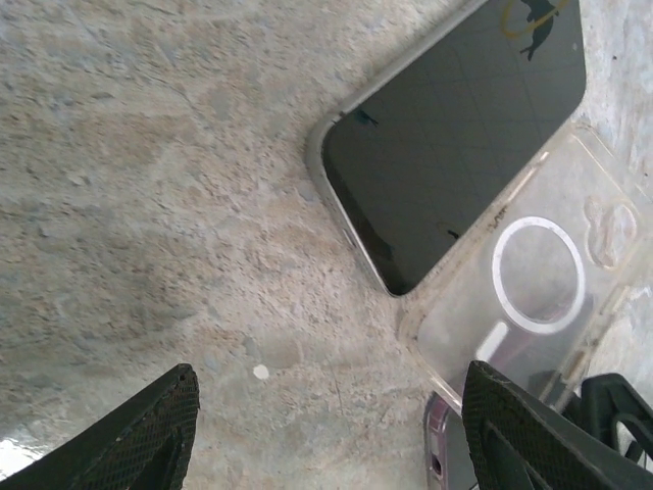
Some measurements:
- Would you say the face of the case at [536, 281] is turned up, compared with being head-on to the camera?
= Nope.
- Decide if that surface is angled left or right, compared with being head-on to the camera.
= Right.
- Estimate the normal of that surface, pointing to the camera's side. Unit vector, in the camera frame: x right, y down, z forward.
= [0.60, 0.22, -0.77]
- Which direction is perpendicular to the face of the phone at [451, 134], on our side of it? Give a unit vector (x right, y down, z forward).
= [0.59, 0.24, -0.77]
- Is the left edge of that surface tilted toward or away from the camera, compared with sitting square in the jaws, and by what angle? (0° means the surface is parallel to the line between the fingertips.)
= Toward by 36 deg.
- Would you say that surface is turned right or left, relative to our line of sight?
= Right.
